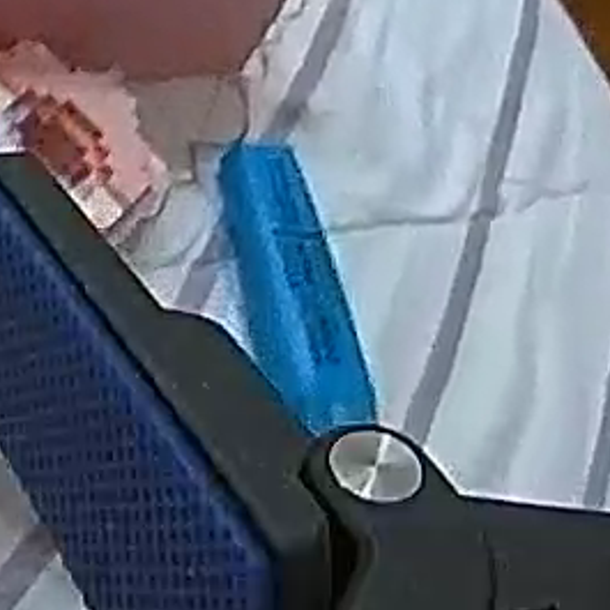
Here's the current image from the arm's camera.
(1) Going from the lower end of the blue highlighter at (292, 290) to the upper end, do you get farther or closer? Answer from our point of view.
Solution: farther
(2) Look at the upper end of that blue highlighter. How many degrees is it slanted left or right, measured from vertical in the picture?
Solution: 17 degrees left
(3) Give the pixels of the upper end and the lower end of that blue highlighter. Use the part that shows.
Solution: (241, 141) and (336, 441)
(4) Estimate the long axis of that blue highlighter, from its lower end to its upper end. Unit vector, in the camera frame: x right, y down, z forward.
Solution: [-0.31, -0.79, 0.53]
